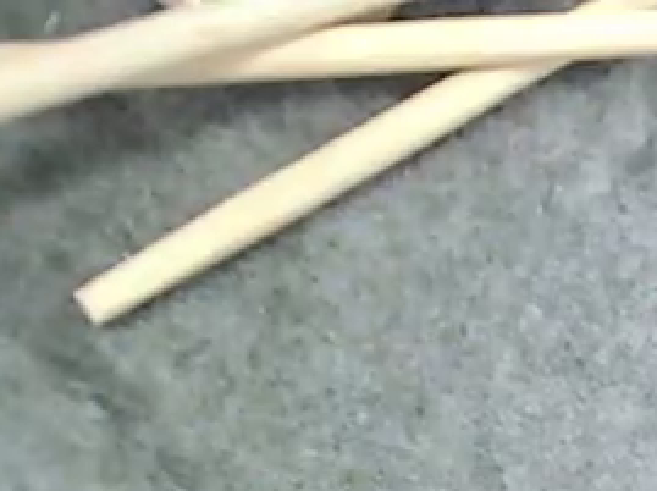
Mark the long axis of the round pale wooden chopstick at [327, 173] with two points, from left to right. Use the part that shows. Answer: [82, 309] and [559, 44]
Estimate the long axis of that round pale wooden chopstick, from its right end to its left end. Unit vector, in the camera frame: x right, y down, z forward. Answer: [-0.82, 0.51, -0.25]
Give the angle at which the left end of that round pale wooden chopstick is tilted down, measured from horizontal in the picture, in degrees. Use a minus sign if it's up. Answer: 29
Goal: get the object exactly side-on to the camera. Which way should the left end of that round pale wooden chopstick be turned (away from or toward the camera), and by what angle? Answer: turn it 17° away from the camera
